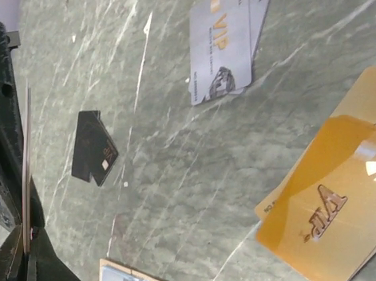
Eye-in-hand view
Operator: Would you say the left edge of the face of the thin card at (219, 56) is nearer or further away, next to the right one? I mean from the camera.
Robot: further away
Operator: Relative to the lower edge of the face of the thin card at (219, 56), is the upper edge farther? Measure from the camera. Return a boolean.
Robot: true
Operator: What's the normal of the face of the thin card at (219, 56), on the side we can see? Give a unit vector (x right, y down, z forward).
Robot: (-0.70, -0.13, -0.70)
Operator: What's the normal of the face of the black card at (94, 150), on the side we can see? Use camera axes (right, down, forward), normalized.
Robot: (-0.70, -0.10, -0.71)
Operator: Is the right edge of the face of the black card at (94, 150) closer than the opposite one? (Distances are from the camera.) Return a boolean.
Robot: true
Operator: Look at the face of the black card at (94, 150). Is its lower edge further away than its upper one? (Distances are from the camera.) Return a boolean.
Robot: false
